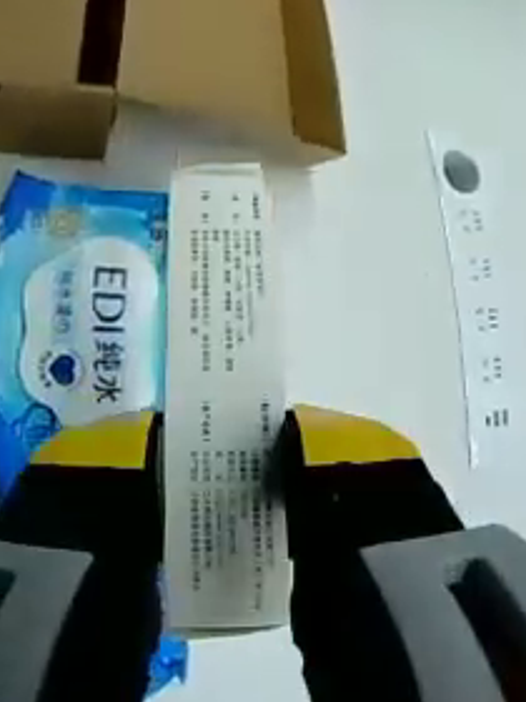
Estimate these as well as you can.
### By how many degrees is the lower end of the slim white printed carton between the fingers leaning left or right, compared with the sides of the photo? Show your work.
Ends: lower (228, 638); upper (219, 163)
Result: Right by 1°

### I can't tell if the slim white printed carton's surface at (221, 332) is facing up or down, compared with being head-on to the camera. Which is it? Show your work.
Normal (right, down, forward): [0.13, -0.23, -0.96]
Result: Up

